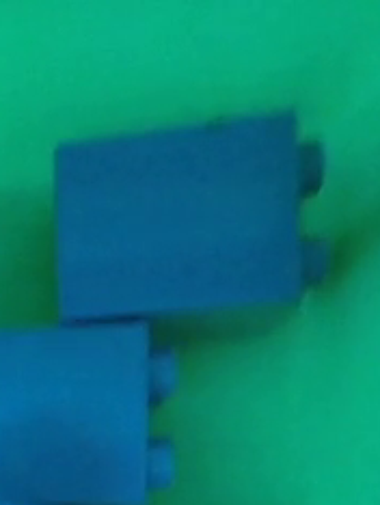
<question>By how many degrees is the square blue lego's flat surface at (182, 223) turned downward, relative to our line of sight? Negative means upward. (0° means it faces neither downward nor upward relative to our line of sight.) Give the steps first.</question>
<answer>Normal (right, down, forward): x=0.06, y=-0.29, z=-0.96
Result: -18</answer>
